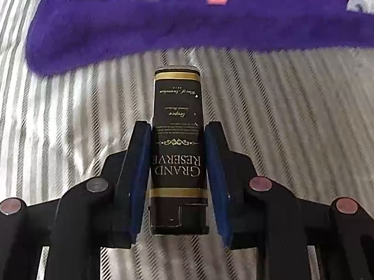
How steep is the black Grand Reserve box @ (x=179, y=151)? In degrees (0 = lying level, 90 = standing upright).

4 deg

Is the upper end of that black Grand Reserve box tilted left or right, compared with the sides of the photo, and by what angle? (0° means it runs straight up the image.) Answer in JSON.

{"direction": "left", "degrees": 1}

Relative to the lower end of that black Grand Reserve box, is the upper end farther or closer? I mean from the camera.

Farther

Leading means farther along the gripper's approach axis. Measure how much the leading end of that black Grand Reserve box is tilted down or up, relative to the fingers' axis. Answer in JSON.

{"direction": "up", "degrees": 42}

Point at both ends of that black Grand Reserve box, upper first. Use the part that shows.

(x=177, y=67) and (x=180, y=235)

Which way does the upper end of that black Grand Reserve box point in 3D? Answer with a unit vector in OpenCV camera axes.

(-0.03, -0.96, 0.28)

